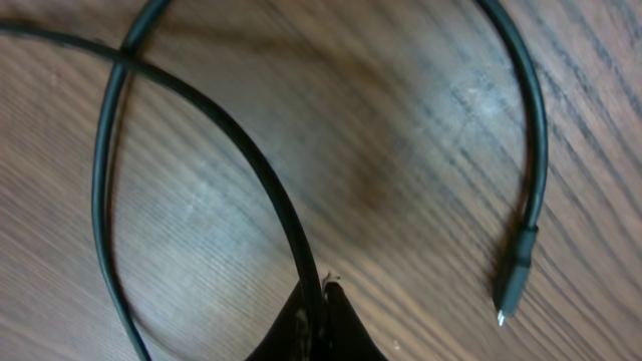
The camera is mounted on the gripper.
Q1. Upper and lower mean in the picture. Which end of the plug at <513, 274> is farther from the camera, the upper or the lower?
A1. Lower

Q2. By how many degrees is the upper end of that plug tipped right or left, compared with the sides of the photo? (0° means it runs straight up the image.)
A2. 16° right

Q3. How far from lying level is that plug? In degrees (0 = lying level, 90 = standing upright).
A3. 2°

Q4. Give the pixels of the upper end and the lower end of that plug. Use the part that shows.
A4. <527, 224> and <498, 324>

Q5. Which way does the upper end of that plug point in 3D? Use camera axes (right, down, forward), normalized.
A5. [-0.01, -0.92, -0.40]

